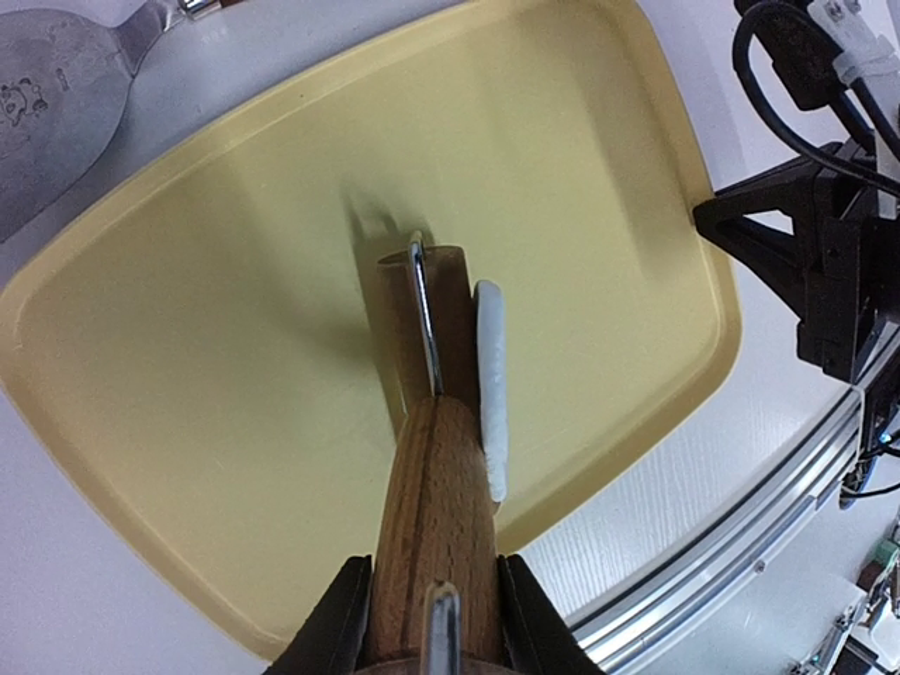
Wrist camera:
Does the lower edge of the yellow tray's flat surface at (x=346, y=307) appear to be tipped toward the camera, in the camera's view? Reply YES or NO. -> NO
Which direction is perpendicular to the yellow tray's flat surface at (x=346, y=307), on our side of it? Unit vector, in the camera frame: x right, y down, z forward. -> [0.32, 0.22, -0.92]
